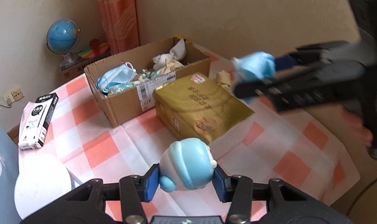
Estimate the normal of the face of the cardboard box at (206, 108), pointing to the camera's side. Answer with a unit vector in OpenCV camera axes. x=0.02, y=-0.70, z=-0.71
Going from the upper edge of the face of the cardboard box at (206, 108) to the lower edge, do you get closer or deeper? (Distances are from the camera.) Closer
